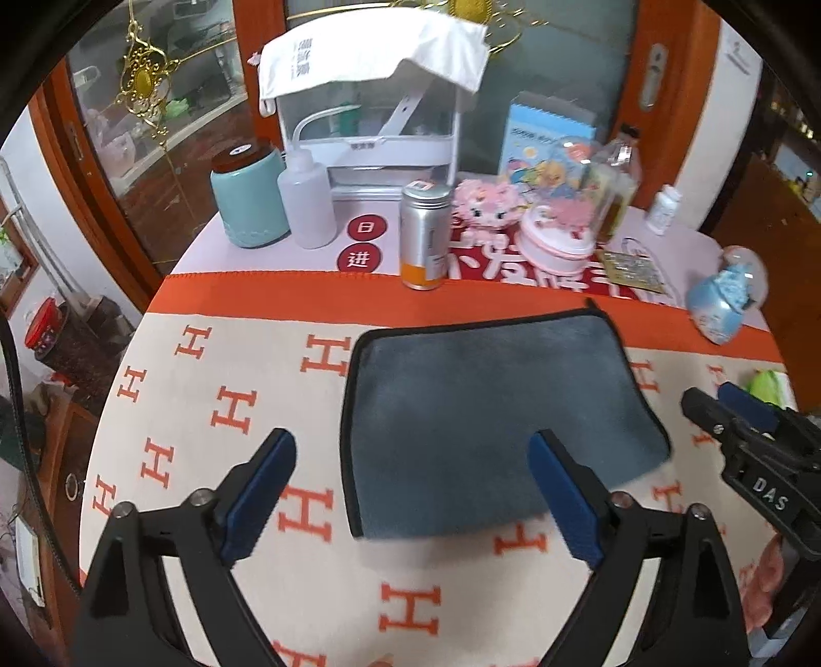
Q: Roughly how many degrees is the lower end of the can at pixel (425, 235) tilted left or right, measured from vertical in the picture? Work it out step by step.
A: Ends: lower (422, 290); upper (429, 181)
Result: 4 degrees left
